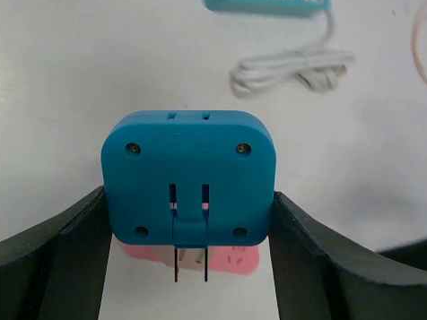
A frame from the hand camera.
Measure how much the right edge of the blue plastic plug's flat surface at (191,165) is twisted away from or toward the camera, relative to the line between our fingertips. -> 1° toward the camera
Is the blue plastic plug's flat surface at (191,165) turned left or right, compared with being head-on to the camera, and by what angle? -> 4° left
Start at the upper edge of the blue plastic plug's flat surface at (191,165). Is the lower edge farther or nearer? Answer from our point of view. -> farther
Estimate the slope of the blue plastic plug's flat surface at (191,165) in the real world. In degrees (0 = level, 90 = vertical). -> 38°
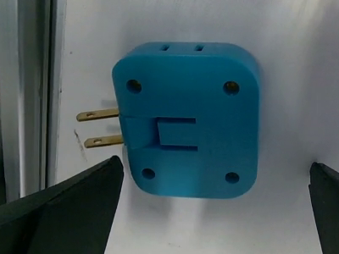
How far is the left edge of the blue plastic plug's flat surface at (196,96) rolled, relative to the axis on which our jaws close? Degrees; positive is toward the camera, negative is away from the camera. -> -5
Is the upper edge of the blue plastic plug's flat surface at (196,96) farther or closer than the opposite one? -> closer
